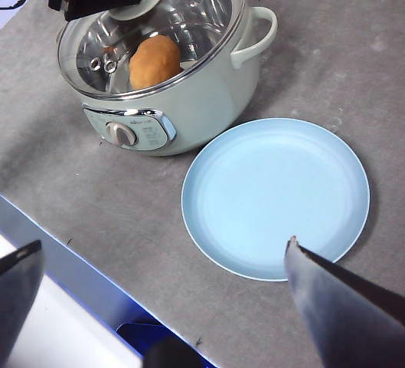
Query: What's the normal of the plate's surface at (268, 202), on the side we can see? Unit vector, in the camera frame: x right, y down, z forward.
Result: x=-0.23, y=-0.45, z=-0.86
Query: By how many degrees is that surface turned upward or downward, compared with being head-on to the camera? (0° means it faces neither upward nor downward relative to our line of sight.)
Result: up by 24°
